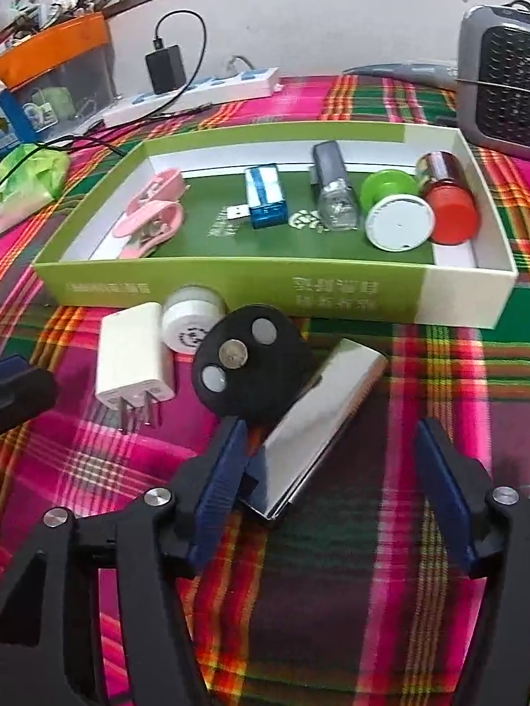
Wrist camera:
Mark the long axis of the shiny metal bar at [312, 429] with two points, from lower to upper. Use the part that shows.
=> [256, 513] and [366, 344]
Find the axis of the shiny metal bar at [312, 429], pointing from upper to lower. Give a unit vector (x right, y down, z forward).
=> x=-0.58, y=0.74, z=-0.33
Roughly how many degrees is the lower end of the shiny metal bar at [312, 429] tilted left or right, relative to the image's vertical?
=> 33° left.
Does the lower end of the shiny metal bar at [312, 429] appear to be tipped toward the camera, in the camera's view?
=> Yes.
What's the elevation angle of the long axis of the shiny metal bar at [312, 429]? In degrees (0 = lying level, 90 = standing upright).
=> 2°.
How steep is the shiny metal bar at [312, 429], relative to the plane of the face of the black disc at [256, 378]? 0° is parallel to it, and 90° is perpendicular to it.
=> 17°.
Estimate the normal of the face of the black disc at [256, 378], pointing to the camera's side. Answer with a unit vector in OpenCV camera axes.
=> x=-0.07, y=-0.12, z=-0.99
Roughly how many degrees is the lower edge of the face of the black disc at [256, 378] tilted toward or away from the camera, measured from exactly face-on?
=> 3° toward.
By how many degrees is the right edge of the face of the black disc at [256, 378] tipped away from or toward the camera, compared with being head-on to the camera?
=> 6° toward.
